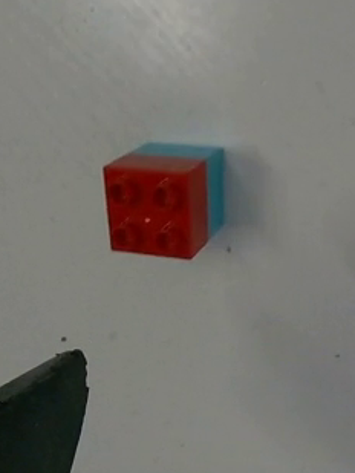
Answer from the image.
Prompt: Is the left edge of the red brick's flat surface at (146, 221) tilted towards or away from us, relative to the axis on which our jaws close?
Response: Away.

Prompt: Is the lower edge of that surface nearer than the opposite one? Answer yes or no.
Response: No.

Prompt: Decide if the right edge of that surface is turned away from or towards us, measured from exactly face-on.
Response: Towards.

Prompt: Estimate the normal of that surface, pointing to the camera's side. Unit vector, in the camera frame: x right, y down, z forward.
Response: x=-0.30, y=0.25, z=-0.92

